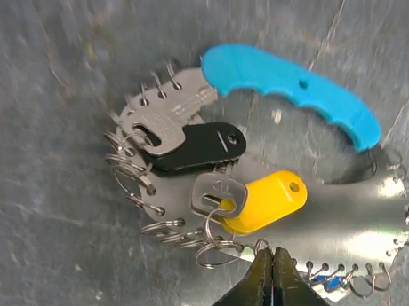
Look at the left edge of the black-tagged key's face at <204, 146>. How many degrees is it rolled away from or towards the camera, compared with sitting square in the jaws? 27 degrees towards the camera
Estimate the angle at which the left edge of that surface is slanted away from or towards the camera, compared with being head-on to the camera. 19 degrees towards the camera
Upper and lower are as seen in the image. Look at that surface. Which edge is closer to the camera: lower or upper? the lower edge
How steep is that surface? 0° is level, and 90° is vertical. 23 degrees
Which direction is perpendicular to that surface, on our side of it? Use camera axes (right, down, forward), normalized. (0.28, -0.46, -0.84)
